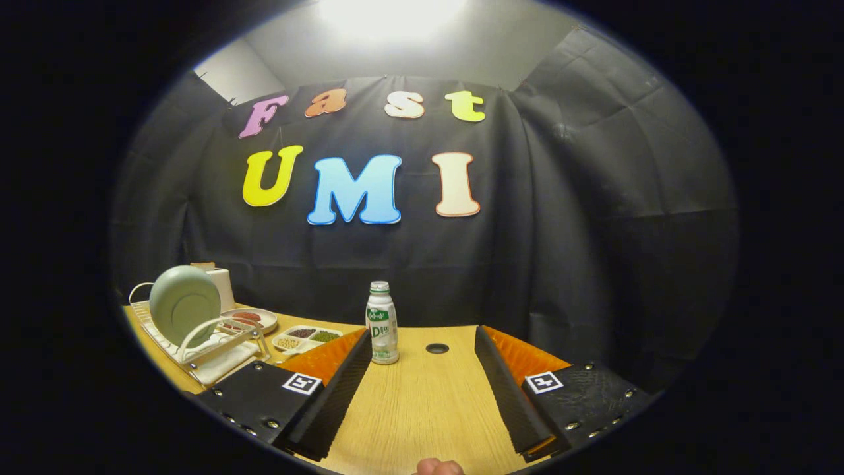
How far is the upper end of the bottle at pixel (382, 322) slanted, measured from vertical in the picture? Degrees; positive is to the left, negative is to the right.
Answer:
6
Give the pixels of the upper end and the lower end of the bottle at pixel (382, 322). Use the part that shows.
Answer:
(378, 281) and (387, 364)
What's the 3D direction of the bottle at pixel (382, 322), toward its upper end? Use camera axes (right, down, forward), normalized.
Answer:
x=-0.04, y=-0.99, z=0.11
